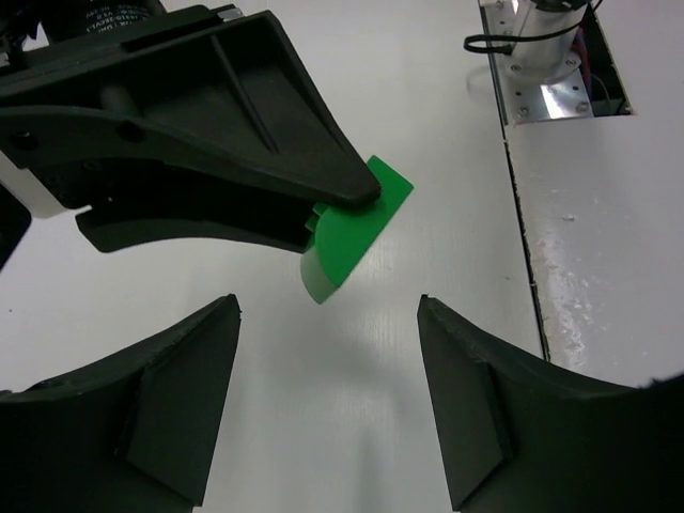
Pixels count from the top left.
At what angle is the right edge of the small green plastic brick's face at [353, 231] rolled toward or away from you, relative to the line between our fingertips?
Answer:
away from me by 9 deg
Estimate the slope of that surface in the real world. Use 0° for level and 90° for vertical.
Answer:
20 deg
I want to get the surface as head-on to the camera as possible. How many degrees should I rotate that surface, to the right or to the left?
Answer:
turn it to the left by 10 deg
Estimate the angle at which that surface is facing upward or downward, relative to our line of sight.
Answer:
upward by 19 deg
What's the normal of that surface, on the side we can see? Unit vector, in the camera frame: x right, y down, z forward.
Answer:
x=0.14, y=-0.27, z=-0.95
